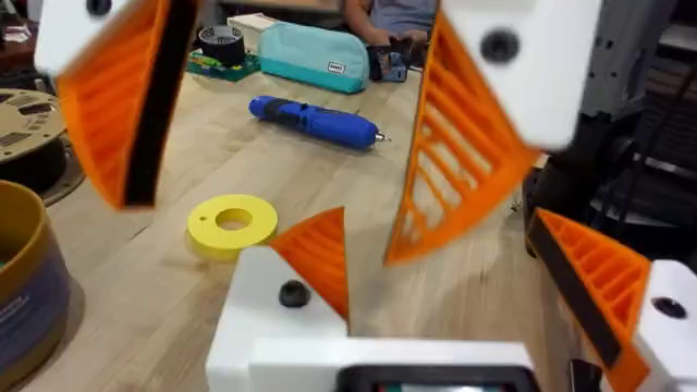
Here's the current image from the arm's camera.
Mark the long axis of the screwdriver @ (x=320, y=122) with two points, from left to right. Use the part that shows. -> (x=249, y=102) and (x=389, y=142)
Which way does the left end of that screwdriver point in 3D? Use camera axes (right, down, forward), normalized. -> [-0.91, -0.31, 0.28]
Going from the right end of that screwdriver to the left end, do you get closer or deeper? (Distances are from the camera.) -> Deeper
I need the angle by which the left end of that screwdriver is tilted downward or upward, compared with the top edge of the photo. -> Upward by 16°
